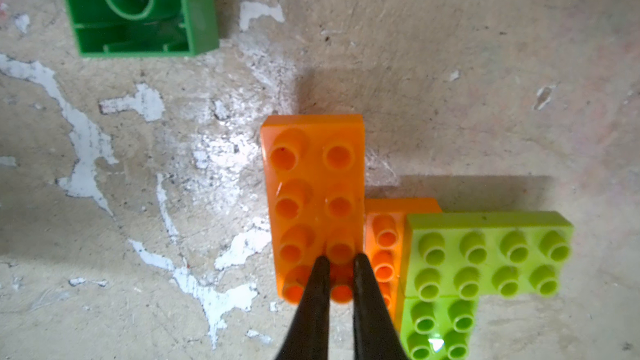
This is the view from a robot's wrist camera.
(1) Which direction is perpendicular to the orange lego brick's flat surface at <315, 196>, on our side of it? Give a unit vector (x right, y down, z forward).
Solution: x=-0.10, y=0.45, z=-0.89
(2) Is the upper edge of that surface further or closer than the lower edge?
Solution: Closer.
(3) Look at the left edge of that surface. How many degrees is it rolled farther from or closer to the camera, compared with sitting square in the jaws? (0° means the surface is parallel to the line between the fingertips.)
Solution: Farther by 2 deg.
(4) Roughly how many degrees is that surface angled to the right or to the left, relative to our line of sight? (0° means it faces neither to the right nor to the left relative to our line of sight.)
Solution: Left by 7 deg.
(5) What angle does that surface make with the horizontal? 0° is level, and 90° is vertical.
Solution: 7 deg.
